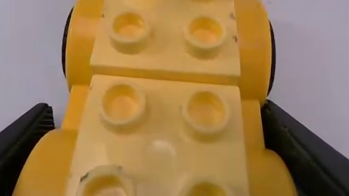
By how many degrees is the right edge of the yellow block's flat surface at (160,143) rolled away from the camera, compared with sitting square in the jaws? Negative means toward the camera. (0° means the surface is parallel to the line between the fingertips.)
1
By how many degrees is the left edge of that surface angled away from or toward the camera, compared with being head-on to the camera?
2 degrees toward the camera
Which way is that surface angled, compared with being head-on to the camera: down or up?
up
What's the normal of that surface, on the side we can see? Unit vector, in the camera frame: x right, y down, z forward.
[0.06, -0.42, -0.90]
